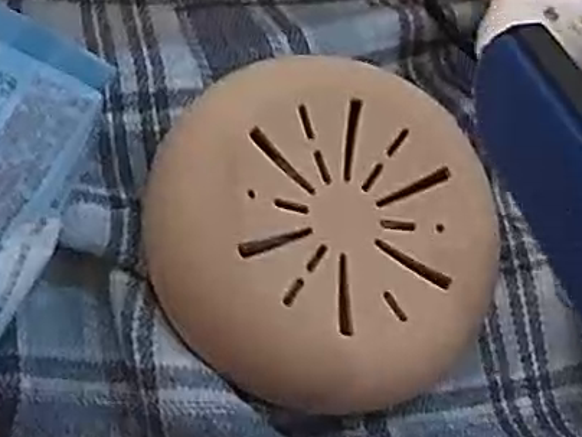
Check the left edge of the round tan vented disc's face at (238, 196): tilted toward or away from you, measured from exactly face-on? toward
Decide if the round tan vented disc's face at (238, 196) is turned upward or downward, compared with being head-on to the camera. up
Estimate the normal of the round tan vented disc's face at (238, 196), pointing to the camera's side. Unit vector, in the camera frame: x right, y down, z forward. x=0.41, y=-0.34, z=-0.85
